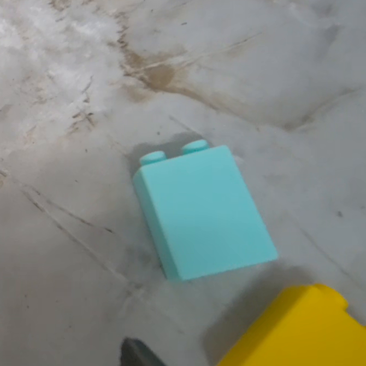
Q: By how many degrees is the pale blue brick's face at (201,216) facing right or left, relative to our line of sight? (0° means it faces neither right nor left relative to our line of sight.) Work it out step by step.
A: Normal (right, down, forward): [0.29, -0.26, -0.92]
Result: right by 19°
